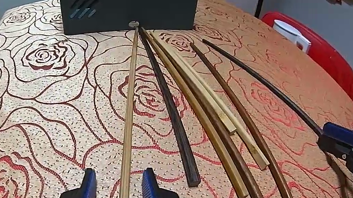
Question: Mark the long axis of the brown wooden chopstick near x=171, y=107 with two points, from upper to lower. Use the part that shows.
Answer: x=140, y=31 and x=196, y=186

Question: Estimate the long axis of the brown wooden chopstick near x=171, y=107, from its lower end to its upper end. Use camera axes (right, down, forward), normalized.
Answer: (-0.27, -0.66, 0.70)

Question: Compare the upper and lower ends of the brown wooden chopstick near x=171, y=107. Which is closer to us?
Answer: Lower.

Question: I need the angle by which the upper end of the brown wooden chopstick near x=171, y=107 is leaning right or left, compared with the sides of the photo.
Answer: Left by 20°.

